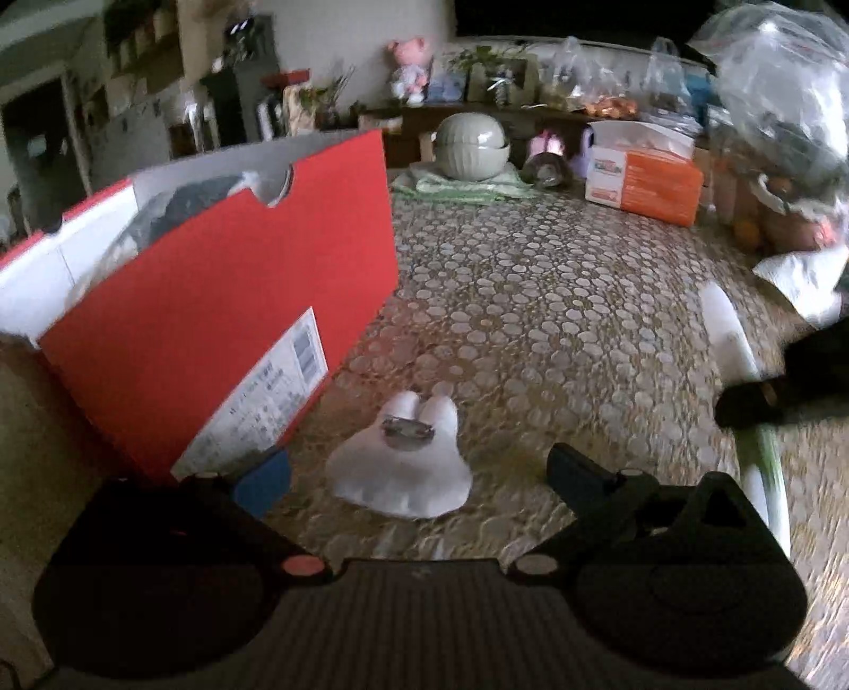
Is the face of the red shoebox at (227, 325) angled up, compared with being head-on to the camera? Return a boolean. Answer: false
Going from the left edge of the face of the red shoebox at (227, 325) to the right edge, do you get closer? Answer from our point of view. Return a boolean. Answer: false
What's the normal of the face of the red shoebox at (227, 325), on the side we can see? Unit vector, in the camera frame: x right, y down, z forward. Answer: (0.94, 0.18, -0.30)
